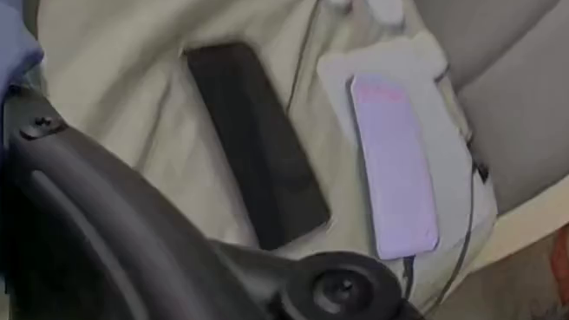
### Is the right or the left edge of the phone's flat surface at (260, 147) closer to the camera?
Left

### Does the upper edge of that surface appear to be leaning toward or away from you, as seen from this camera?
Away

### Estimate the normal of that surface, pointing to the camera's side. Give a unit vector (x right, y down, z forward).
[0.63, -0.35, -0.70]

